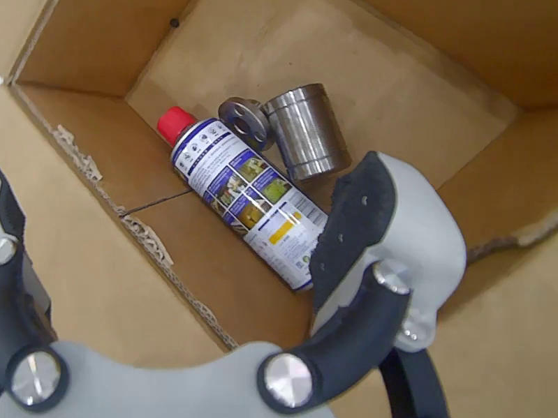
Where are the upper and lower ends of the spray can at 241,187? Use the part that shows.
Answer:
165,112 and 324,271
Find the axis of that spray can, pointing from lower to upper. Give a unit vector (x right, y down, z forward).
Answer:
[-0.71, -0.71, 0.01]
